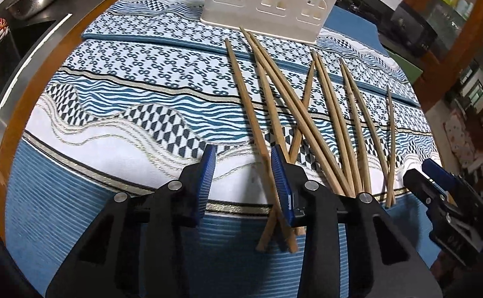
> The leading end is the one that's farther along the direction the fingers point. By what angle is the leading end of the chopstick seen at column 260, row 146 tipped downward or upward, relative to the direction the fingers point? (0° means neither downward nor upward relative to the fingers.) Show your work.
Ends: upper column 226, row 38; lower column 292, row 252
Axis, lower to upper (right, down, forward): x=-0.24, y=-0.92, z=0.32
Fingers: x=0.00, y=-0.49, z=0.87
Result: 41 degrees upward
